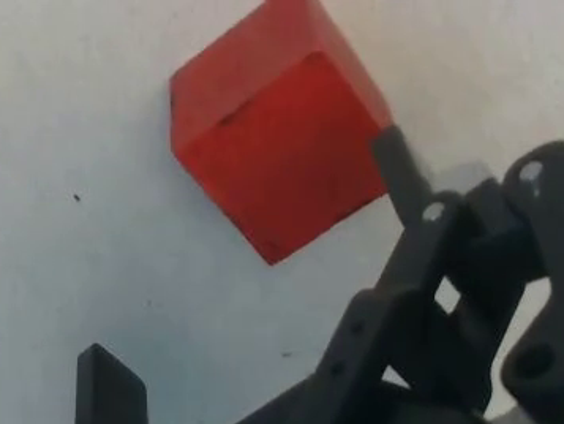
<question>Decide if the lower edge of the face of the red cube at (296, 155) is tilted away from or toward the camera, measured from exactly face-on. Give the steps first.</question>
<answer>Normal (right, down, forward): [0.10, 0.52, -0.85]
Result: Away from the camera</answer>
